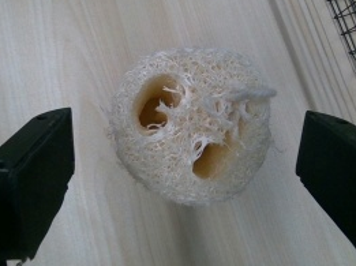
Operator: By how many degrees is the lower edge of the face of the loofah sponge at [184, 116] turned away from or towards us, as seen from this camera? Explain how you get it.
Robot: Normal (right, down, forward): x=-0.08, y=0.10, z=-0.99
Result: 3° away from us
